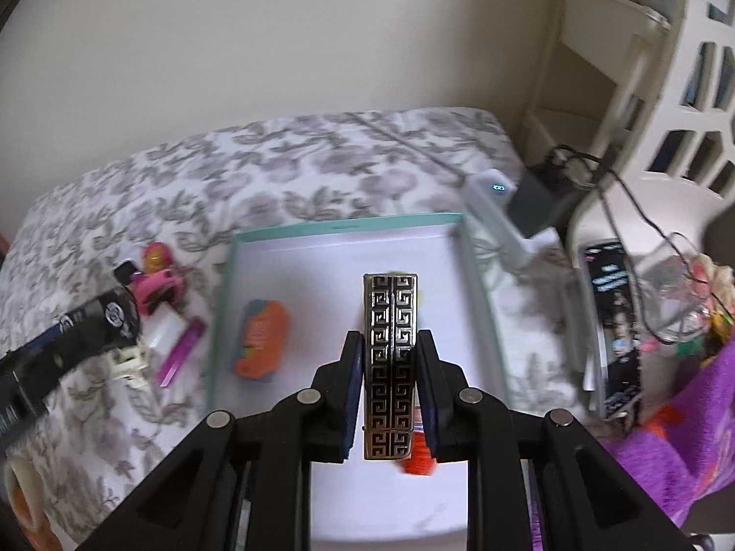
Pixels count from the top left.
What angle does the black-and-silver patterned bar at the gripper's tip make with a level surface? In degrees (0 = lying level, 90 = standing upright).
28°
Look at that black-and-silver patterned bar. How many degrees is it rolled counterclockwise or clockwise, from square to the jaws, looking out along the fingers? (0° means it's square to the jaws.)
1° counterclockwise
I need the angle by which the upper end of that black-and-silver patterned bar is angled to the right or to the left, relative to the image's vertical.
0°
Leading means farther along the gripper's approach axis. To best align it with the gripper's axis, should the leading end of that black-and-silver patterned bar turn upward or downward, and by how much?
Turn it 71° downward
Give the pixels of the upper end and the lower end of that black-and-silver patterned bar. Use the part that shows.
column 389, row 273 and column 390, row 460
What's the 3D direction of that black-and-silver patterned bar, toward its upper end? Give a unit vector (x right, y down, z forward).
(-0.01, -1.00, 0.02)
